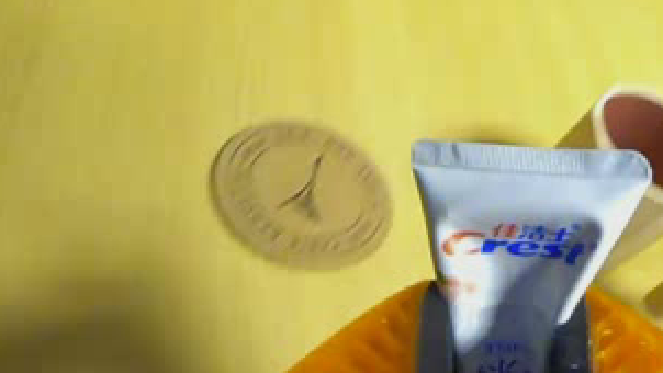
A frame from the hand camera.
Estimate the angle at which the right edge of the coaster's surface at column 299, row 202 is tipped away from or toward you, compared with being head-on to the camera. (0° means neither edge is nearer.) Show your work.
Normal (right, down, forward): x=0.30, y=-0.48, z=-0.82
Result: 18° away from me
